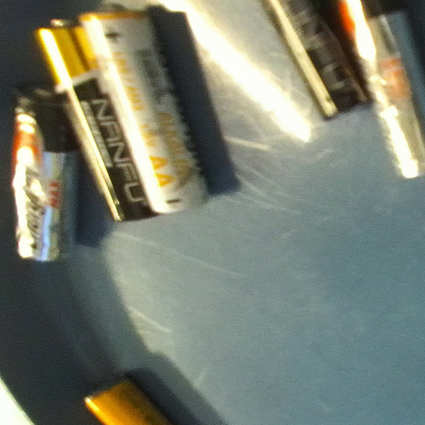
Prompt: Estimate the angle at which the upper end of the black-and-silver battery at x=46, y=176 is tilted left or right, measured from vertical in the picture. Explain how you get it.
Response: Ends: upper x=47, y=87; lower x=46, y=261
Result: 0°

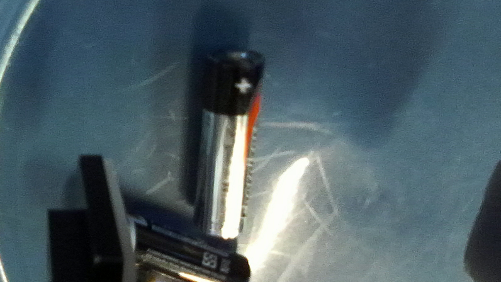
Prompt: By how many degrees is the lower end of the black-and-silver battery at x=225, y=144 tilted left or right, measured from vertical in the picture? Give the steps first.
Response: Ends: lower x=219, y=238; upper x=232, y=50
Result: 4° left

